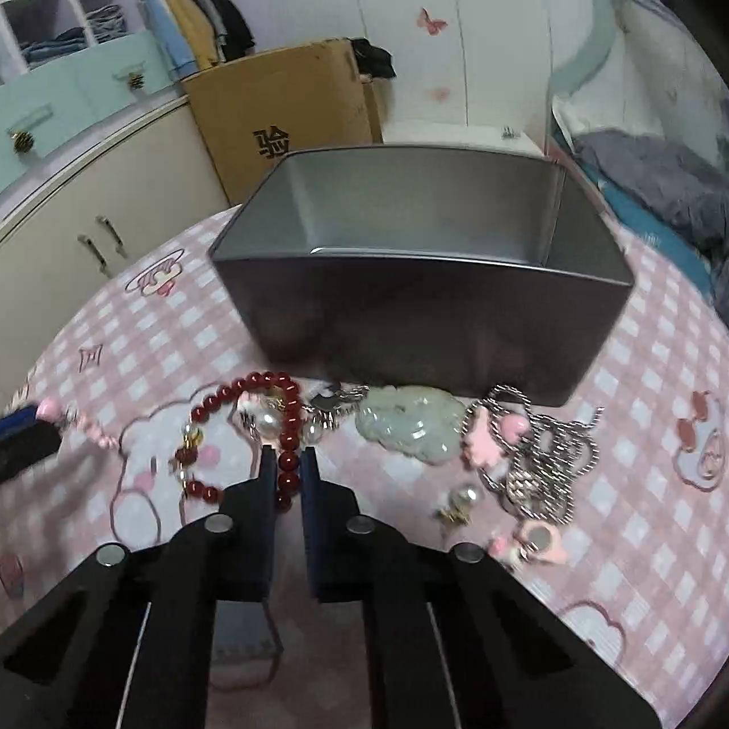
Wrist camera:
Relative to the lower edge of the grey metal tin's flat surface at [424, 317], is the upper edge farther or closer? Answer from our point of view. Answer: closer
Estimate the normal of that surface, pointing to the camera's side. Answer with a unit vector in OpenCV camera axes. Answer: (-0.18, 0.80, -0.57)
